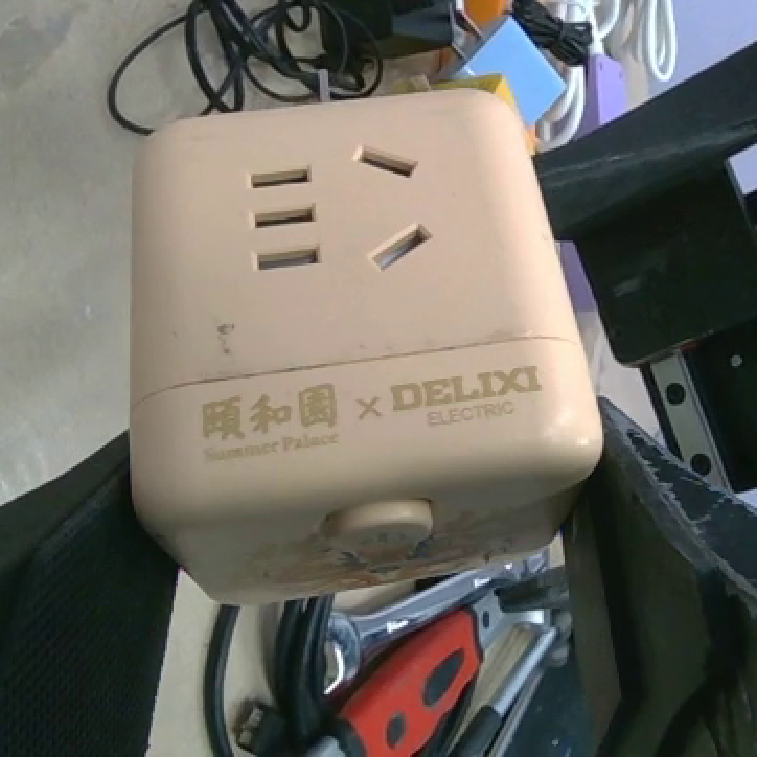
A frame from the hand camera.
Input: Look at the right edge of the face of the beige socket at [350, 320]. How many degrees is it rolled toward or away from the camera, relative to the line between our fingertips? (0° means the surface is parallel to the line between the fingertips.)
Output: 2° away from the camera
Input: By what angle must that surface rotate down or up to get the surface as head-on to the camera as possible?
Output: turn it 26° down
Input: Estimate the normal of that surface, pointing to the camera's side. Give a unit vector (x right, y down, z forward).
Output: [-0.01, -0.37, -0.93]
